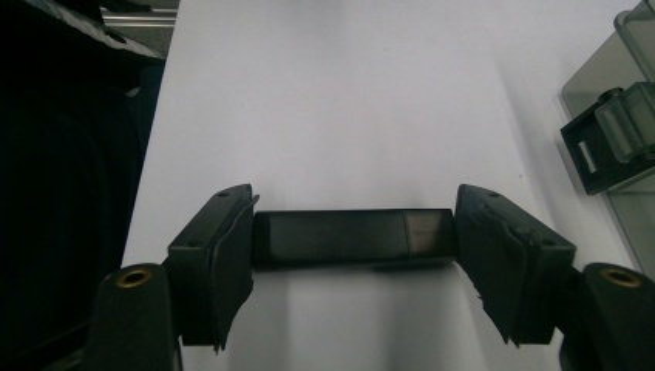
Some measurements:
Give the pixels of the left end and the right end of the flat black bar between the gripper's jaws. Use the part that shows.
<252, 242> and <455, 234>
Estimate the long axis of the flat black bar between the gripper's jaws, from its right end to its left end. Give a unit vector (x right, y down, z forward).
(-1.00, 0.03, -0.05)
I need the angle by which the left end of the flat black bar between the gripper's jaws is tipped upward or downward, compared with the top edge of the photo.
Down by 2 degrees
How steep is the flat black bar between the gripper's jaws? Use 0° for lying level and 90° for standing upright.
1 degree
